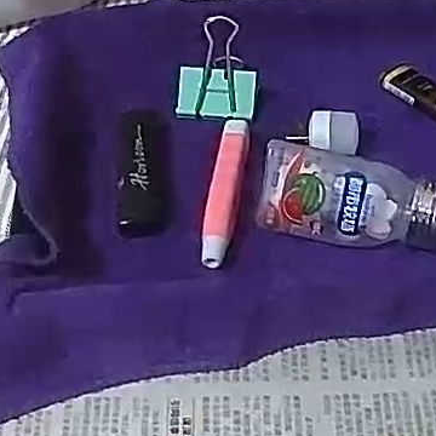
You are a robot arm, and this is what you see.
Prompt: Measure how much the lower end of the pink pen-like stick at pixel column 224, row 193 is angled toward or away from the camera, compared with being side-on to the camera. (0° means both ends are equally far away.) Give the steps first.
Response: Ends: lower column 211, row 268; upper column 238, row 119
Axis, upper to lower (right, down, forward): (-0.14, 0.76, -0.63)
Result: Toward by 41 degrees

